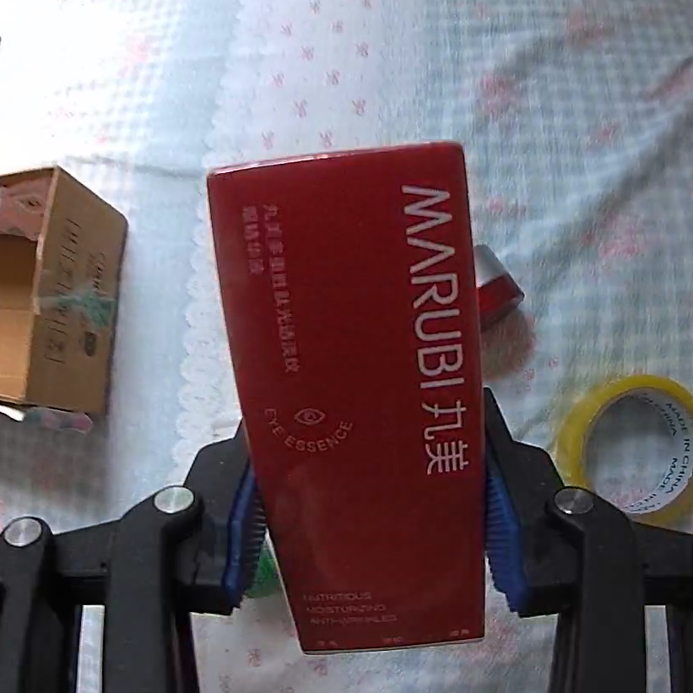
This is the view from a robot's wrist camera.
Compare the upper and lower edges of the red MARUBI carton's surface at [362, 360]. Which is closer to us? upper
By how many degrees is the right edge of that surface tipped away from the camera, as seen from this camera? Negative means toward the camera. -2
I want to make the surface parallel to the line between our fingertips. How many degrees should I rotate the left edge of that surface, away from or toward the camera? turn it toward the camera by 1°
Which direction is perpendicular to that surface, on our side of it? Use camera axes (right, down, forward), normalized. [-0.07, 0.29, -0.96]
